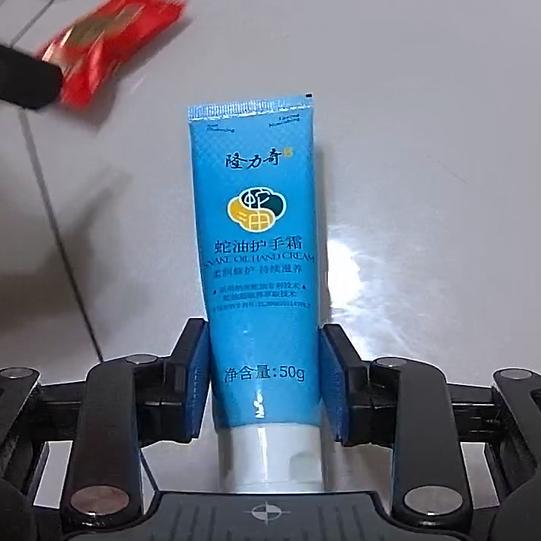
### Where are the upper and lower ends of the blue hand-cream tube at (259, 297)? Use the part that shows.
(248, 99) and (272, 494)

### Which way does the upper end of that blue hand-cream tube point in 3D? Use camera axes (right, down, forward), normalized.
x=-0.06, y=-1.00, z=0.02

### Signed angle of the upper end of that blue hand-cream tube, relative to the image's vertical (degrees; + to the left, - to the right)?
4

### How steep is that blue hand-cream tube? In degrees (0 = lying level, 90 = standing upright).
20°.

